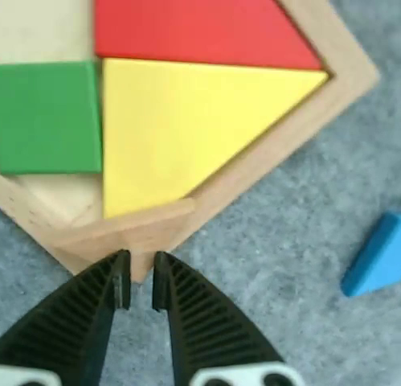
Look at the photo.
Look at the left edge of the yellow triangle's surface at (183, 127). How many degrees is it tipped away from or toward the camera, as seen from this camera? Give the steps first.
Normal (right, down, forward): [0.12, 0.30, -0.95]
Result: Toward by 4°.
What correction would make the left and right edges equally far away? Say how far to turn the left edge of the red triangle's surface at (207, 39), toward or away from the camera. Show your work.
Normal (right, down, forward): [0.11, 0.27, -0.96]
Result: Turn it away from the camera by 7°.
